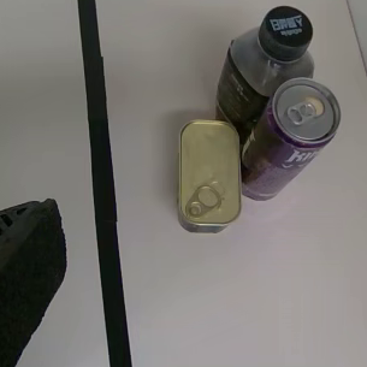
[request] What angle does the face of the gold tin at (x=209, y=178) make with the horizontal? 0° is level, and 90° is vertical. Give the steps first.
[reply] Normal (right, down, forward): x=0.07, y=-0.27, z=-0.96
Up: x=0.09, y=-0.31, z=-0.95
Result: 2°.
